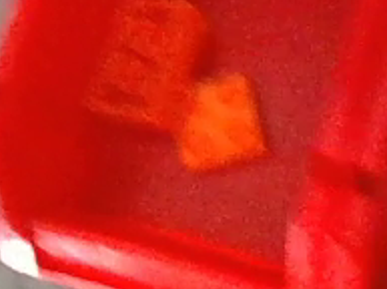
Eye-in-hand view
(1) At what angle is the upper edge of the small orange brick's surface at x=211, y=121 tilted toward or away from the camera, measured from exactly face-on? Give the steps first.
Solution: Normal (right, down, forward): (-0.25, -0.11, -0.96)
Result: Away from the camera by 8°.
